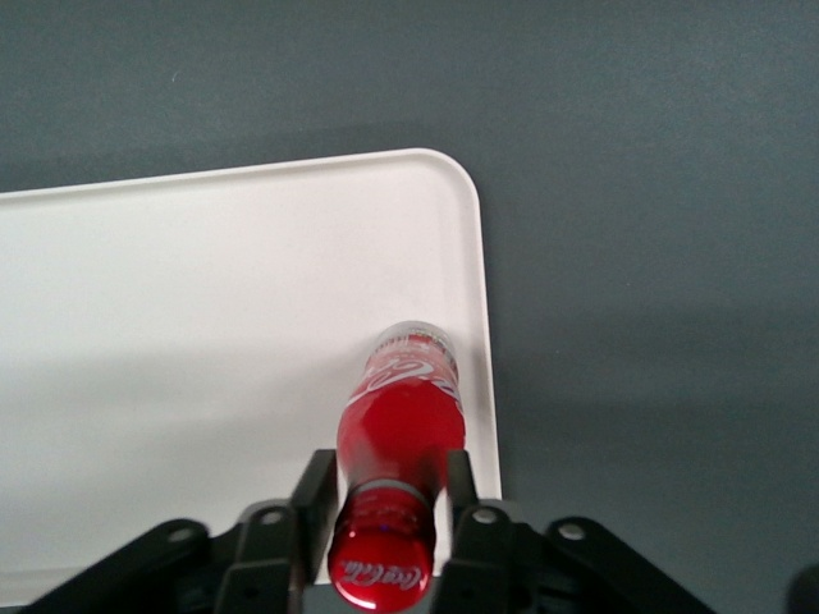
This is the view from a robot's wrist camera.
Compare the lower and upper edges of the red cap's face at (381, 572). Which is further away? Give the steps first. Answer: Normal (right, down, forward): [-0.03, 0.07, -1.00]
Result: Lower
